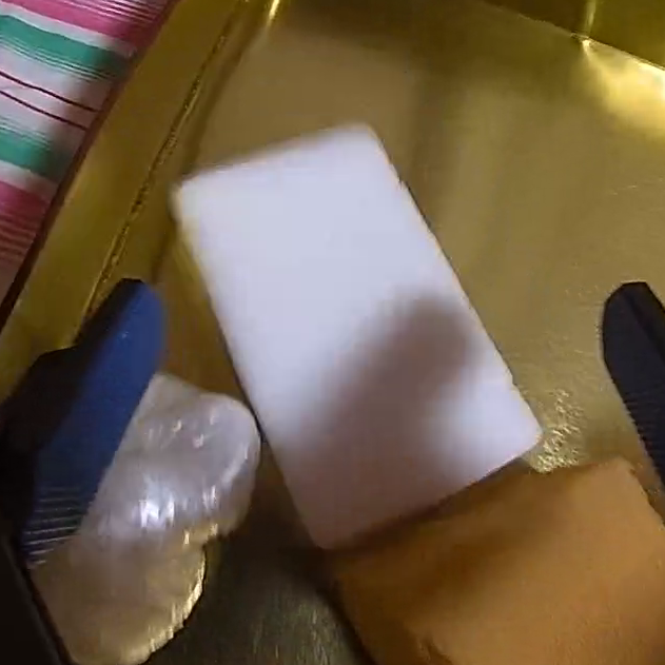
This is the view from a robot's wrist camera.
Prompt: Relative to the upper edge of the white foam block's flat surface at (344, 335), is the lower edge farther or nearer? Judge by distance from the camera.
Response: nearer

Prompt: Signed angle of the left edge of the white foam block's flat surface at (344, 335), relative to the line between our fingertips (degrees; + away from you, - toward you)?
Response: -13

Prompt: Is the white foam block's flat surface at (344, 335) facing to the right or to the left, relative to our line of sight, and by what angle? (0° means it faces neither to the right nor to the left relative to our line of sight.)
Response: 12 degrees right

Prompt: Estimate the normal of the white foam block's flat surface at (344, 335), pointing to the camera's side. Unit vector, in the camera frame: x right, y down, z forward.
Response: (0.19, -0.35, -0.92)

